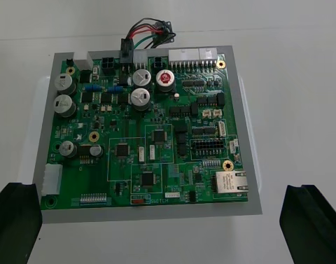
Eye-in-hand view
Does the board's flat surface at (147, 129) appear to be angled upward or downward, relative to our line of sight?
Upward.
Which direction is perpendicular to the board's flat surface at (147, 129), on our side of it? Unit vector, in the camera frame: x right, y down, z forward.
[-0.02, -0.23, -0.97]
